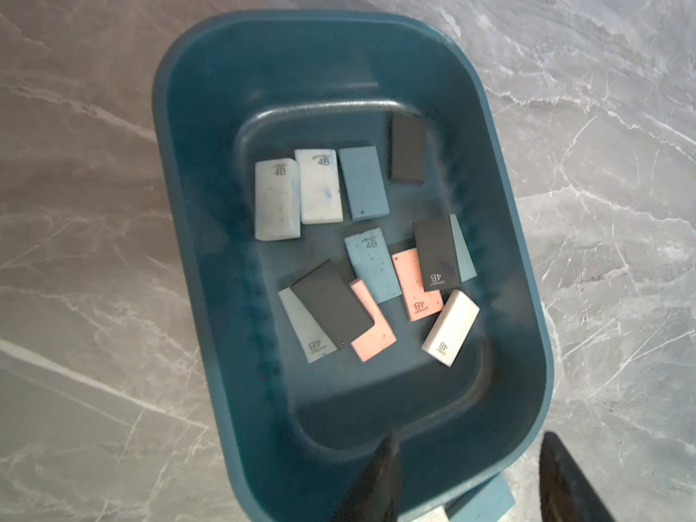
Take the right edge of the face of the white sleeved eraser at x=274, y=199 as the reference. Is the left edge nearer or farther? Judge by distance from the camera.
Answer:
farther
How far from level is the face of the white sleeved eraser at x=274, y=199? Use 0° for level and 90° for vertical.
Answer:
24 degrees
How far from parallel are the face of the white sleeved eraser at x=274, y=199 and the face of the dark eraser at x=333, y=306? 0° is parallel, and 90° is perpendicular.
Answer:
25 degrees
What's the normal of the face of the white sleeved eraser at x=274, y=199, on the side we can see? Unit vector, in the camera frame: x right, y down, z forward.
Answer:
(-0.39, -0.06, -0.92)
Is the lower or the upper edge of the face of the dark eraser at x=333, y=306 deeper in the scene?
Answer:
the lower edge
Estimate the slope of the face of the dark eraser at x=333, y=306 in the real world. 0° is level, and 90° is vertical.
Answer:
16 degrees
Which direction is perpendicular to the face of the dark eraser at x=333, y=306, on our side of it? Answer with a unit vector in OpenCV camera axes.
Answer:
(-0.01, 0.15, -0.99)
